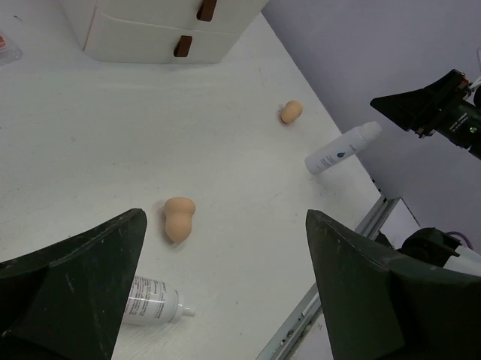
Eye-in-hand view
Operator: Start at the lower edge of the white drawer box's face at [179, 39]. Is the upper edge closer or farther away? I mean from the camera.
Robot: Closer.
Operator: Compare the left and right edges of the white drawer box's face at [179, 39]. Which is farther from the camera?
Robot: The right edge.
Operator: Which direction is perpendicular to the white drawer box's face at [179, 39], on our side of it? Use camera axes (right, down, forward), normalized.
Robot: x=0.49, y=0.86, z=-0.15
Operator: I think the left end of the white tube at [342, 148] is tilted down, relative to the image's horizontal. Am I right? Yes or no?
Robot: Yes.
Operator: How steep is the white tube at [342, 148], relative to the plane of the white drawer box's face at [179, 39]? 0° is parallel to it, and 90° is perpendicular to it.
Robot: 3 deg.
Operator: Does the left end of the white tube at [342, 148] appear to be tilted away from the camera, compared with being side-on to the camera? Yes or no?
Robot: Yes.
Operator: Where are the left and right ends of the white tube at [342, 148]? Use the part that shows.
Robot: [307, 167] and [380, 126]
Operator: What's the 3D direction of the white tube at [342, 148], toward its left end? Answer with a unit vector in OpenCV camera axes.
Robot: x=-0.61, y=0.40, z=0.69
